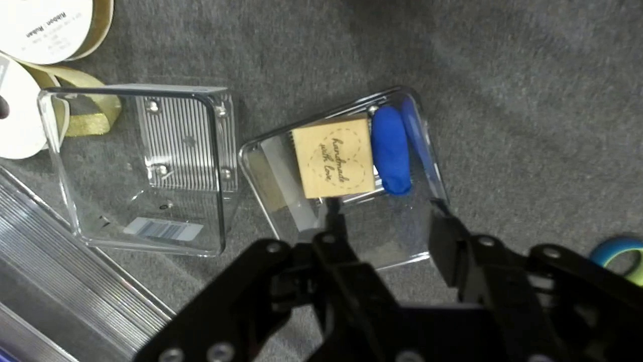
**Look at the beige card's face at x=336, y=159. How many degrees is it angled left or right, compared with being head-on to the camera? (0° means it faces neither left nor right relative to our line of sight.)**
4° left.

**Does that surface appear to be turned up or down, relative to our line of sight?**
Down.

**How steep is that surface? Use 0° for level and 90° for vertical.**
1°.

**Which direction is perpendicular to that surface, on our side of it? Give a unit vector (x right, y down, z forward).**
x=-0.10, y=0.38, z=-0.92

